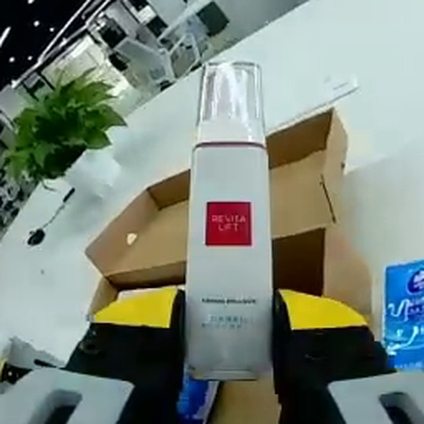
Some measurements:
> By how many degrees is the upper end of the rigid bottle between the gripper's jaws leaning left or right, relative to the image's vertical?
0°
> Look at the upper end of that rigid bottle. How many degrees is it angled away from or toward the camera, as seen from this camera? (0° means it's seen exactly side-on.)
20° away from the camera
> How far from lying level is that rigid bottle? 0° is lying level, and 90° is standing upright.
23°
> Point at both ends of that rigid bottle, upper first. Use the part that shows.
(227, 62) and (227, 379)
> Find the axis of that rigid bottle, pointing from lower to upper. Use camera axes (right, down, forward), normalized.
(0.02, -0.95, 0.30)
